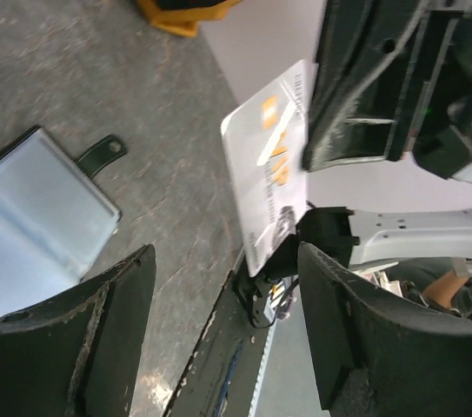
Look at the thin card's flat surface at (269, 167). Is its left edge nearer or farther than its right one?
Nearer.

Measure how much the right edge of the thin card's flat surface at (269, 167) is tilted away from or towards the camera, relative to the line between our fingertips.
49 deg away.

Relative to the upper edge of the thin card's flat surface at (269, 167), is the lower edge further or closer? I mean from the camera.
Further.

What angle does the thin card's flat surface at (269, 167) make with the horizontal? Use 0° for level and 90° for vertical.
37 deg.

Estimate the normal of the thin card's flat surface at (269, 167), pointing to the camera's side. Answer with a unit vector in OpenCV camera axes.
x=0.76, y=0.31, z=-0.57

